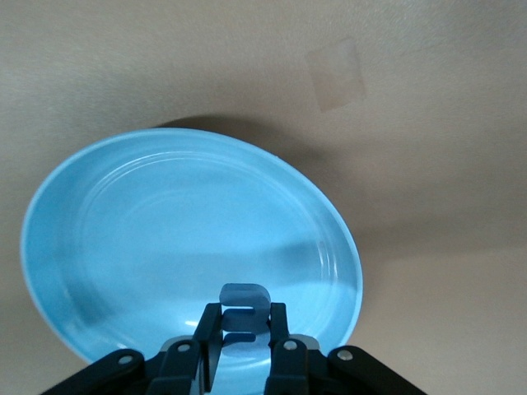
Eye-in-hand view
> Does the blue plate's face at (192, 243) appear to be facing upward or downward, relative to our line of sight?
down
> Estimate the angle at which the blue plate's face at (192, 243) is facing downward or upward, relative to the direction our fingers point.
down by 20 degrees
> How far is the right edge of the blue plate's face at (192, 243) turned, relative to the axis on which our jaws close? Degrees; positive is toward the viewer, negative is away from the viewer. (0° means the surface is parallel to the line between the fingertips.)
3
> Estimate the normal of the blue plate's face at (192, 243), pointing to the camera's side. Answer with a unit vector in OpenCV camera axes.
[-0.06, 0.42, -0.91]
